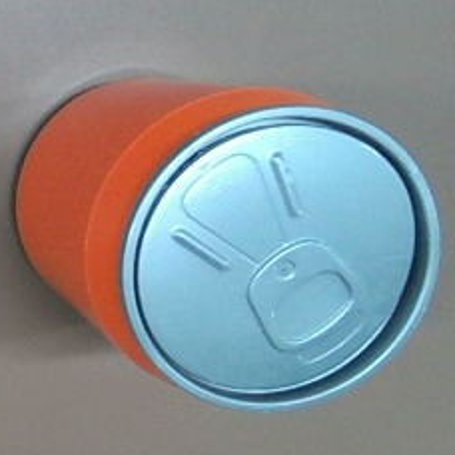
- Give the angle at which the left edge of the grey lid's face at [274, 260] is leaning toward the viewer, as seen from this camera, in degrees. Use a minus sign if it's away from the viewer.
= 30
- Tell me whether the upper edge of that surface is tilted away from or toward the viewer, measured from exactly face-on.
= Toward
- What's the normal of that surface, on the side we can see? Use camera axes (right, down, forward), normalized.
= (0.44, 0.23, -0.87)
